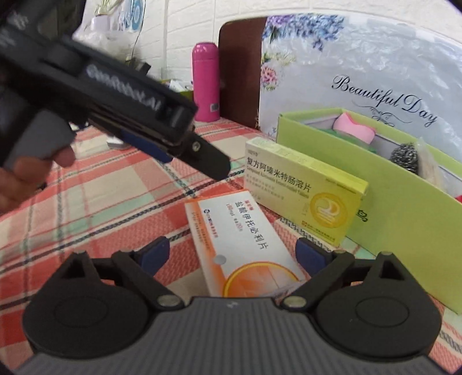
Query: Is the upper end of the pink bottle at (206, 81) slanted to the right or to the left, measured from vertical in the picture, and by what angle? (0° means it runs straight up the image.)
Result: Left by 4 degrees
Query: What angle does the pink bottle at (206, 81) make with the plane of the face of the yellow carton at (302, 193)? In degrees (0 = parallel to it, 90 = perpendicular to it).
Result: 3 degrees
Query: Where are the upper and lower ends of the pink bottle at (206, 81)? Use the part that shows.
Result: (204, 42) and (209, 122)
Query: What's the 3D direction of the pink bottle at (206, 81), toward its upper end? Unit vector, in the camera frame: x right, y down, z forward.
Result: x=-0.03, y=-0.81, z=-0.58
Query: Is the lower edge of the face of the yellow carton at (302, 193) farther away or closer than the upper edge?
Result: Farther away
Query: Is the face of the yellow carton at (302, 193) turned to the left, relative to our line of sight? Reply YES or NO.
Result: YES
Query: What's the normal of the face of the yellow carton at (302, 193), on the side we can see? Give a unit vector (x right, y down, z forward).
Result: x=-0.69, y=0.39, z=-0.61
